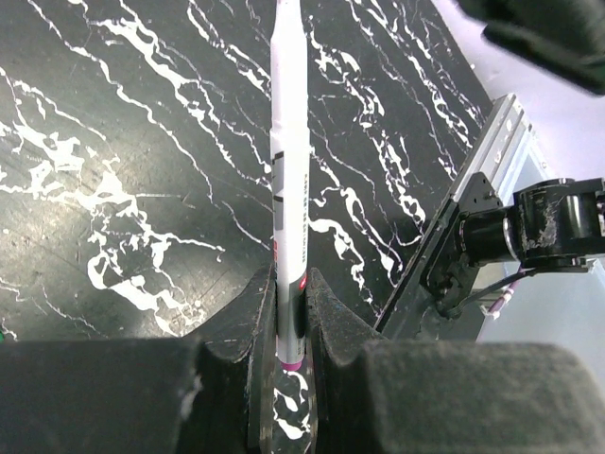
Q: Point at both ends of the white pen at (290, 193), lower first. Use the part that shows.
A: (291, 370) and (290, 0)
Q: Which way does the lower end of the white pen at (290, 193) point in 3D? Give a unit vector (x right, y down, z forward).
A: x=-0.02, y=0.84, z=0.54
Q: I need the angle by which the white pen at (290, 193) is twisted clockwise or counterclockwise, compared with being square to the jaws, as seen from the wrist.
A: 0 degrees
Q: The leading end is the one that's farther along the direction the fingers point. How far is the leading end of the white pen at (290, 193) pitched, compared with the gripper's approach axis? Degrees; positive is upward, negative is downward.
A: 73
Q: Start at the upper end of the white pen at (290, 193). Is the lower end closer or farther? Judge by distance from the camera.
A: farther
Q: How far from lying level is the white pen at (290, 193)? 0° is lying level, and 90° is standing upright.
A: 35 degrees
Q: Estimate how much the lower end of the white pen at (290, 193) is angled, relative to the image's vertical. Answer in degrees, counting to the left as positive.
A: 0
